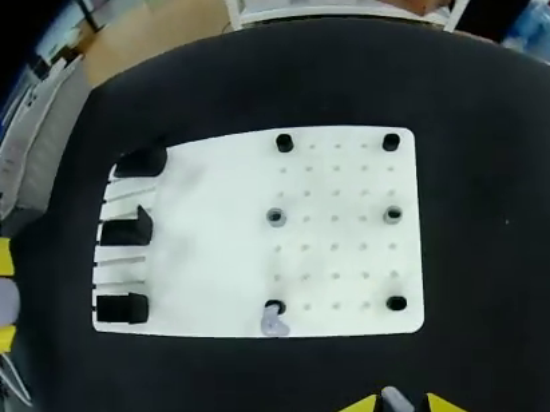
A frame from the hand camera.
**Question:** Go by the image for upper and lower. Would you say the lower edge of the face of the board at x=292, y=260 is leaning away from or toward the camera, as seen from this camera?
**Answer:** toward

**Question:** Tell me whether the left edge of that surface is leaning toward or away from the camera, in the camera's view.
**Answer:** away

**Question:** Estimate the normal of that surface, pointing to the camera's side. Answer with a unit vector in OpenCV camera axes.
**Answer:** x=-0.24, y=-0.35, z=-0.91

